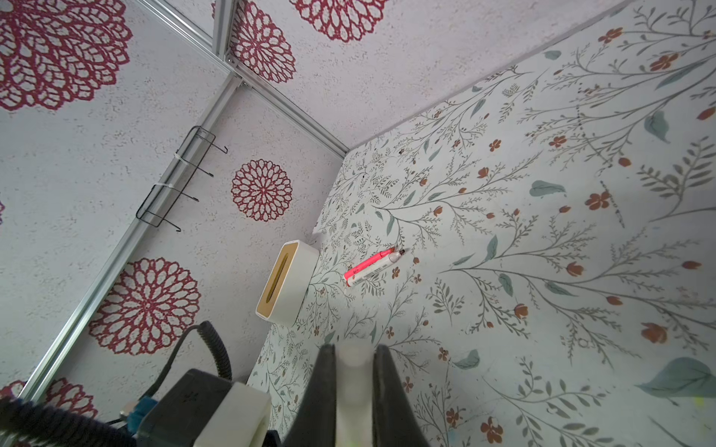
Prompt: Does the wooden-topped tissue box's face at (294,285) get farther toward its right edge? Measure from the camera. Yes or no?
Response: Yes.

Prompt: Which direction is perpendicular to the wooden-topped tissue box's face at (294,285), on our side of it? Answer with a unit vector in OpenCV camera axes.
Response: x=0.57, y=-0.12, z=-0.81

